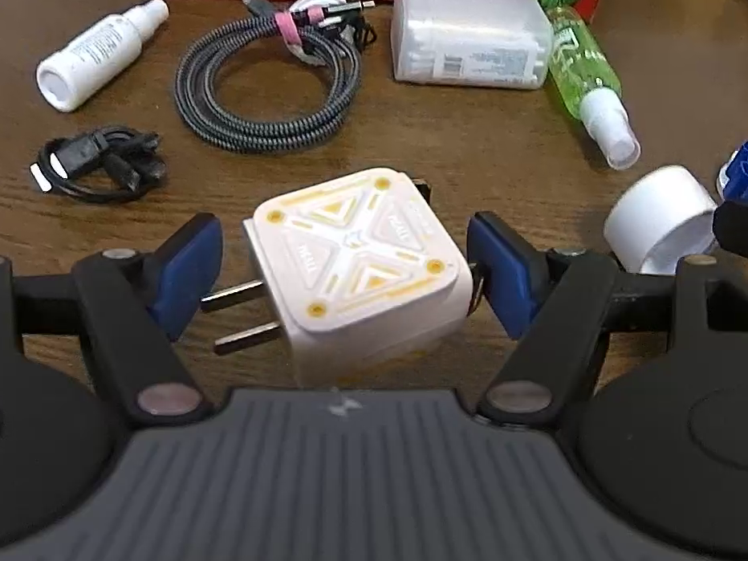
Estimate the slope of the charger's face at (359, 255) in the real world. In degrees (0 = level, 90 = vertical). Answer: 5 deg
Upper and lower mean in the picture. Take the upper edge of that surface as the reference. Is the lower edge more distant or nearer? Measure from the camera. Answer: Nearer
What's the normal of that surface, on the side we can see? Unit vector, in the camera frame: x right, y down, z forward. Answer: x=0.01, y=-0.59, z=-0.81
